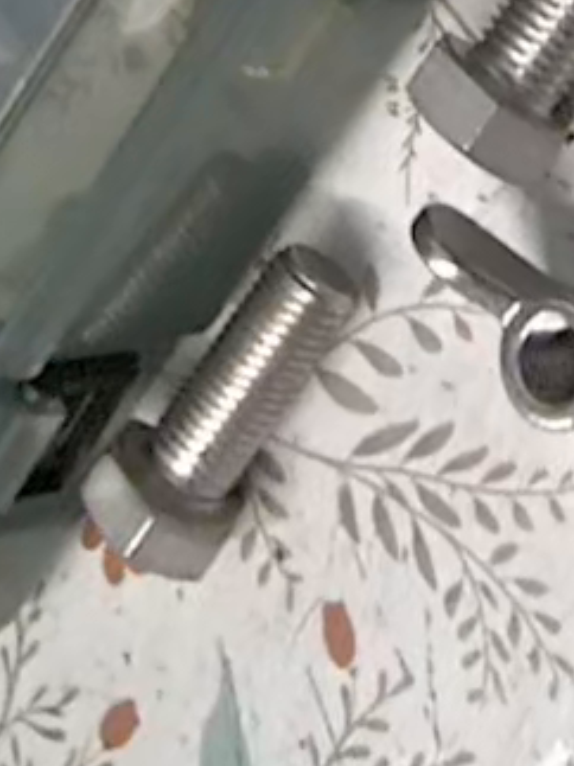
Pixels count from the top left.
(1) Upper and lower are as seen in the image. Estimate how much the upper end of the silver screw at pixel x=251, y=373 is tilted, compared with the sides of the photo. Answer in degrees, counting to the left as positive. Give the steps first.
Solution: Ends: upper x=330, y=252; lower x=168, y=501
Result: -33
